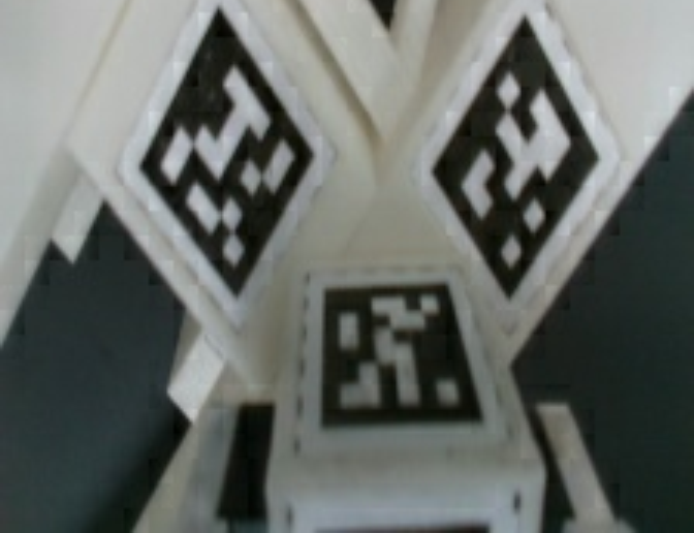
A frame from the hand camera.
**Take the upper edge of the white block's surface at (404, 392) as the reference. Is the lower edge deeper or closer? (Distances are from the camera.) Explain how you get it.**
Normal (right, down, forward): x=-0.03, y=-0.88, z=-0.47
Result: closer

